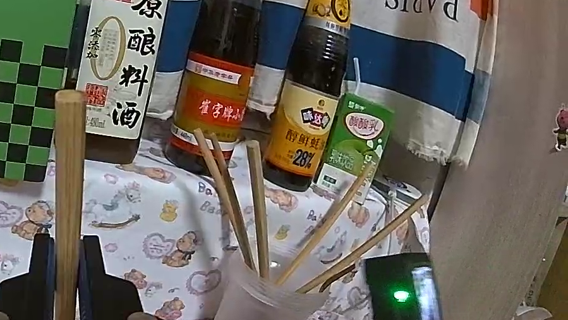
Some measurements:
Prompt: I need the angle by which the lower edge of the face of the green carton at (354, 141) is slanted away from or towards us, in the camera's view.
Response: 8 degrees away from us

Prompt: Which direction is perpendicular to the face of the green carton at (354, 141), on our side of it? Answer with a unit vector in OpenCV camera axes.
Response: (-0.14, 0.18, -0.97)

